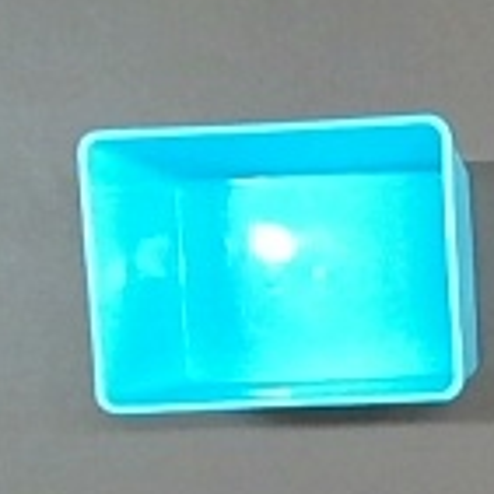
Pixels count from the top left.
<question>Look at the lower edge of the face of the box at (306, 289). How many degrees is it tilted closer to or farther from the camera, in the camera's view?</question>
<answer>2 deg closer</answer>
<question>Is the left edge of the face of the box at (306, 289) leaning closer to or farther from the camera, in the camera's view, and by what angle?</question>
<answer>17 deg farther</answer>
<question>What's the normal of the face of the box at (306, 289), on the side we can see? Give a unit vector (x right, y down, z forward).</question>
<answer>(-0.32, -0.07, -0.94)</answer>
